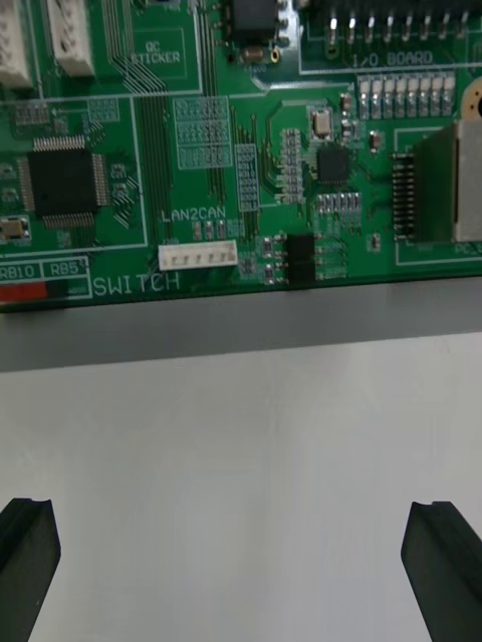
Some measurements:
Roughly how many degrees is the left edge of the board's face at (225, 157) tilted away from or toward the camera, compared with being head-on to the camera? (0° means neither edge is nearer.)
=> 2 degrees toward the camera.
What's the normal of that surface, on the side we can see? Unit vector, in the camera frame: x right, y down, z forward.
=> [0.07, 0.18, -0.98]
